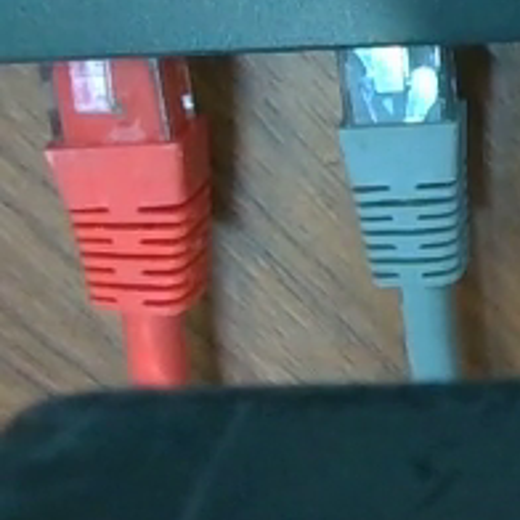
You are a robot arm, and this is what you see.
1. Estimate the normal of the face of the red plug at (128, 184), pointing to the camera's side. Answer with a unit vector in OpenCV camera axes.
x=-0.26, y=0.47, z=-0.84
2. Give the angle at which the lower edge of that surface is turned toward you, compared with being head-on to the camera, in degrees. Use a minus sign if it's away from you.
-26
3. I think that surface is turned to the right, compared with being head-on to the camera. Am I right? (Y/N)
N
